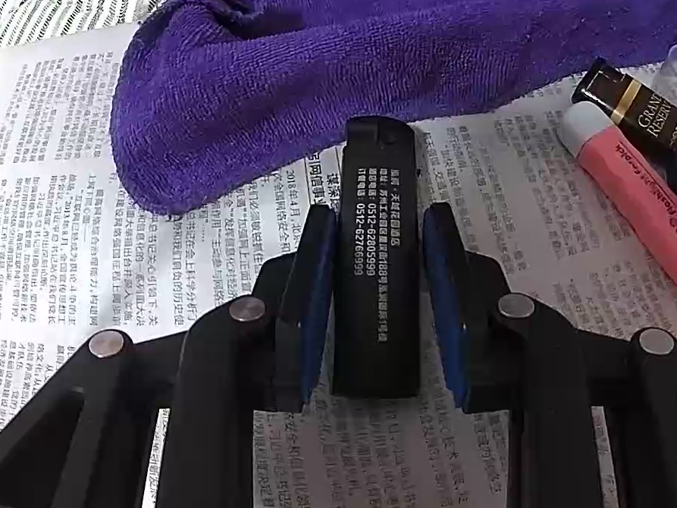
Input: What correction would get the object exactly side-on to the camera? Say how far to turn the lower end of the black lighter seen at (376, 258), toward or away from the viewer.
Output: turn it away from the viewer by 21°
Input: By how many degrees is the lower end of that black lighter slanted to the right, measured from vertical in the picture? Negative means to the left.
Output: -2
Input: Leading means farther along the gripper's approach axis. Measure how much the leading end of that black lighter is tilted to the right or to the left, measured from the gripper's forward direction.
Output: to the right by 2°
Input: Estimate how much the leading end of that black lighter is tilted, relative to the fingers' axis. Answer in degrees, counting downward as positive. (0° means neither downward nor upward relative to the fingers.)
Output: -37
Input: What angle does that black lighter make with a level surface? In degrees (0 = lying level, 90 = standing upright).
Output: 1°
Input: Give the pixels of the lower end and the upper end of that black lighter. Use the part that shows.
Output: (371, 397) and (381, 117)
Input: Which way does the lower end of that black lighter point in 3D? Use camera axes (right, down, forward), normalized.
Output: (-0.07, 0.94, -0.33)
